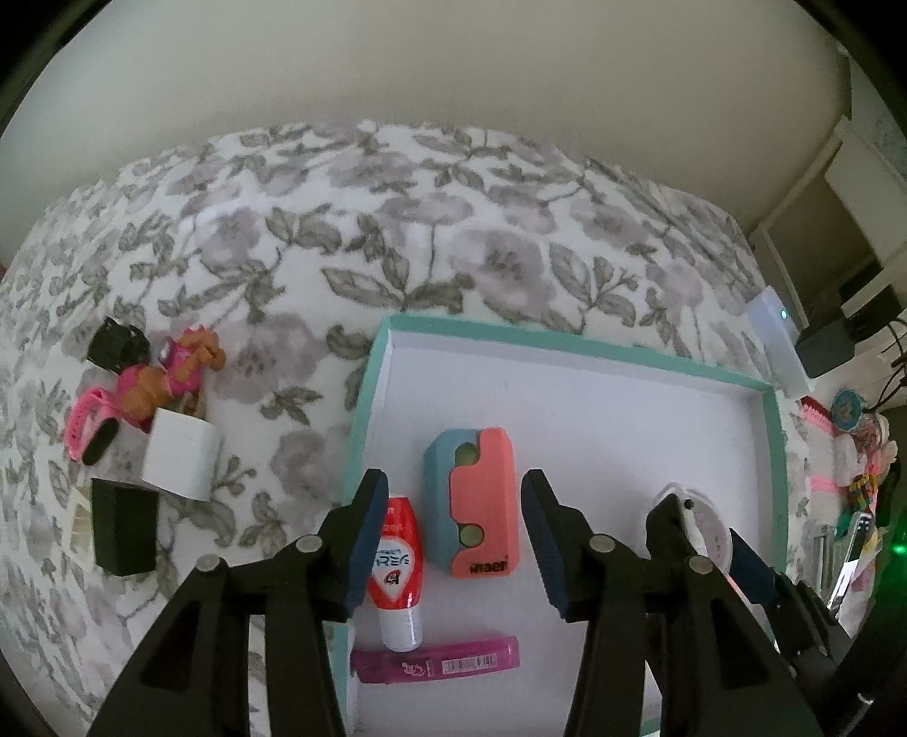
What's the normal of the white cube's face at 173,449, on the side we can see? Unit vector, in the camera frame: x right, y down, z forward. x=0.17, y=-0.38, z=-0.91
